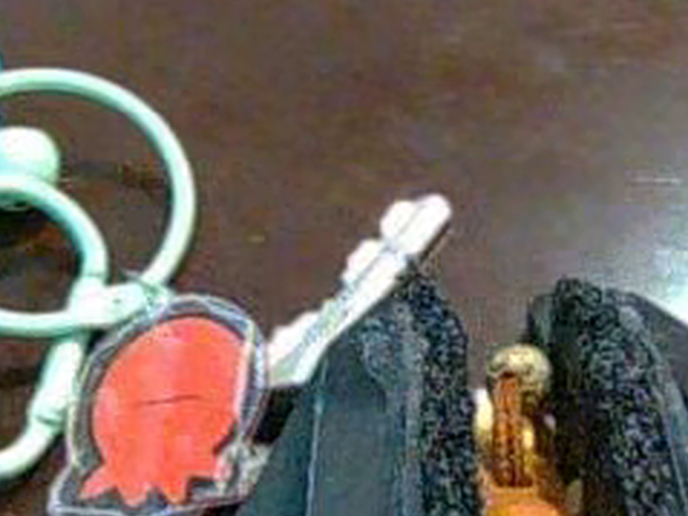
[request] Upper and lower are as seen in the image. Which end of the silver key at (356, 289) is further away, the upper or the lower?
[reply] Upper
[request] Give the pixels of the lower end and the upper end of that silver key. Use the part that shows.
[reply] (268, 381) and (443, 198)
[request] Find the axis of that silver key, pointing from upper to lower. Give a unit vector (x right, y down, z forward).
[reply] (-0.60, 0.60, -0.53)
